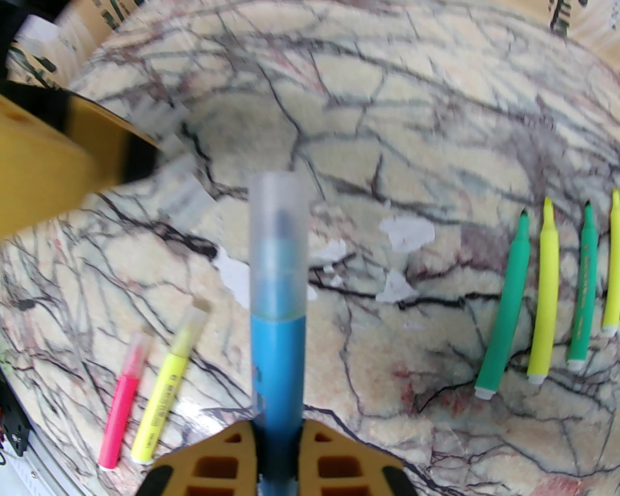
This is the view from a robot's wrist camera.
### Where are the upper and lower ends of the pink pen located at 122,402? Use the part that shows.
145,332 and 105,469

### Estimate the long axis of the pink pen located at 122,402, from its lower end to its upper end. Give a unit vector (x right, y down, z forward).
x=0.33, y=-0.91, z=0.25

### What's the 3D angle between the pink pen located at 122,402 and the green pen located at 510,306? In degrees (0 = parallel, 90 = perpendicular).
3°.

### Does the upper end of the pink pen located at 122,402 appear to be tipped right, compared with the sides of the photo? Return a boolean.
True

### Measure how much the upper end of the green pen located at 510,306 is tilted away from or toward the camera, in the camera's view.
15° away.

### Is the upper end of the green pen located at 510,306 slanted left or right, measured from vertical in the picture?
Right.

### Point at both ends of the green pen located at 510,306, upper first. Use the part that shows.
524,210 and 481,398

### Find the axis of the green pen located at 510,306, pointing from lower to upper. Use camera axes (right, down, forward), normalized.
x=0.36, y=-0.90, z=0.23

